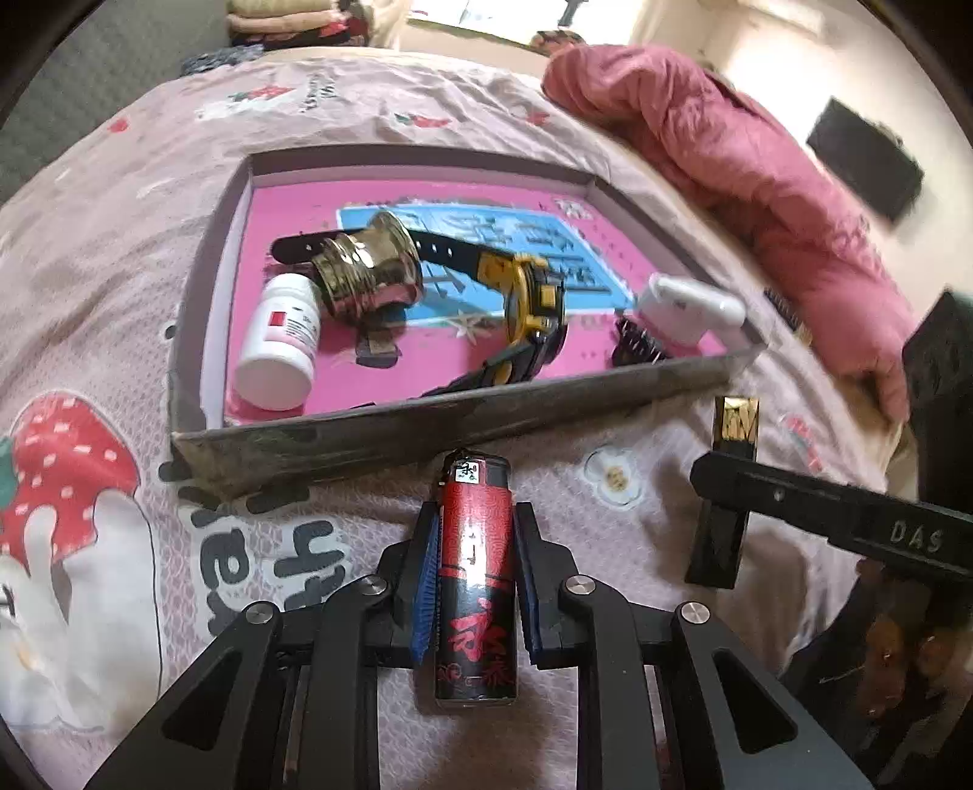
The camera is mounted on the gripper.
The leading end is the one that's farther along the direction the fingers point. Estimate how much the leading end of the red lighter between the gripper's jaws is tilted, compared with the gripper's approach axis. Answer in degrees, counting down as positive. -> -40
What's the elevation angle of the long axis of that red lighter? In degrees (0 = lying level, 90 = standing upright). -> 3°
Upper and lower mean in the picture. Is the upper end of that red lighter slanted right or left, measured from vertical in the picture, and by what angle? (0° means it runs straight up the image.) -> 2° right
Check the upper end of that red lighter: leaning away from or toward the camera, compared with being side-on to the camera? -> Away from the camera
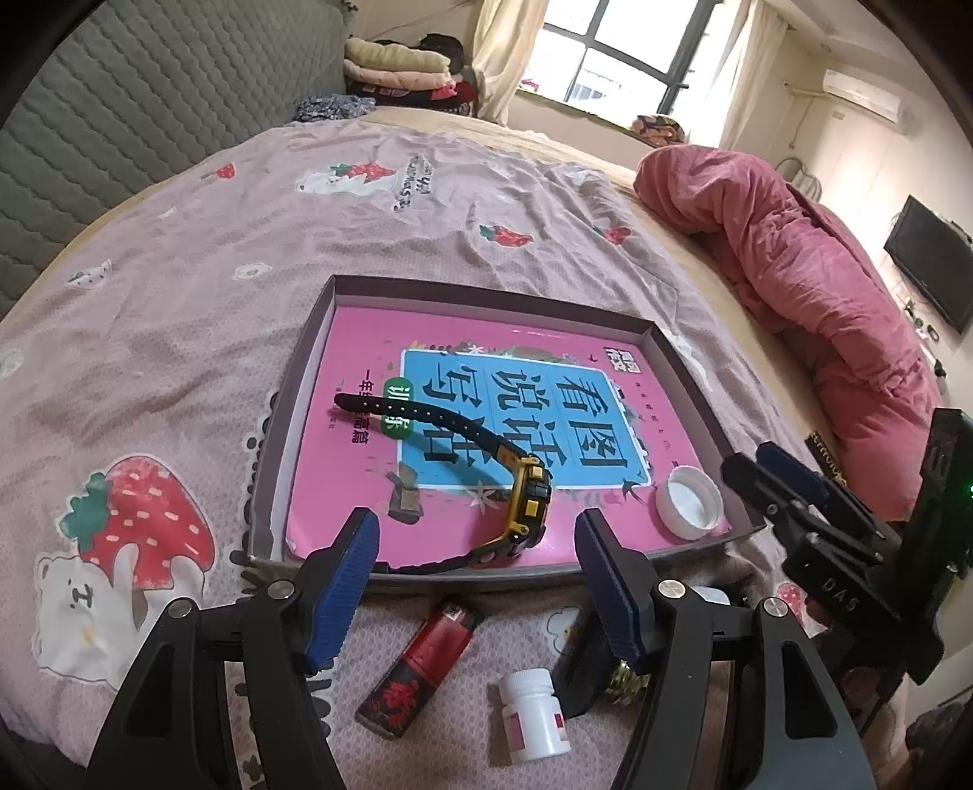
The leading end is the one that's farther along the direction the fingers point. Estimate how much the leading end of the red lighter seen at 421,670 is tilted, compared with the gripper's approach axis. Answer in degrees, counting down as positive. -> -24
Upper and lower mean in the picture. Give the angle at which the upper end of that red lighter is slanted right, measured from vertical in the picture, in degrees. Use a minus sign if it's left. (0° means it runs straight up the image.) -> 36
